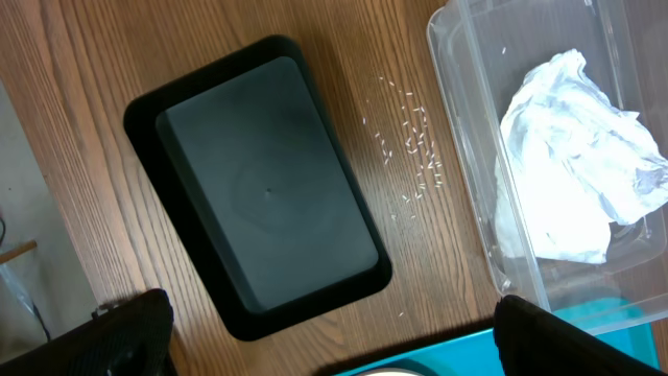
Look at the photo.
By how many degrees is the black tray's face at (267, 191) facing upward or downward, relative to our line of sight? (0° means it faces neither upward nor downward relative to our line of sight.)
9° downward

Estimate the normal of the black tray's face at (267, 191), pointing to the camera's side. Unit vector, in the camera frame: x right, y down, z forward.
[-0.02, 0.15, -0.99]

